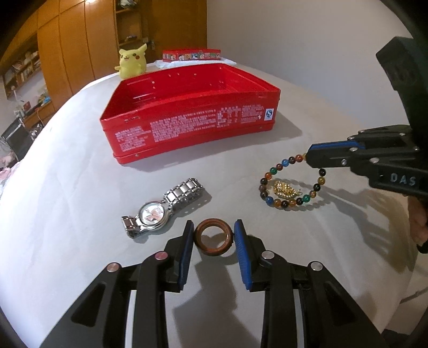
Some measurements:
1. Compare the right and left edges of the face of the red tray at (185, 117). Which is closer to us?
Left
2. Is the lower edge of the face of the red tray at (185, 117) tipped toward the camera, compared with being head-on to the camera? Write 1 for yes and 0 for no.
0
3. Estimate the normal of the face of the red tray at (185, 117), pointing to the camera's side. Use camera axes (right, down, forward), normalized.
x=0.35, y=0.67, z=-0.65
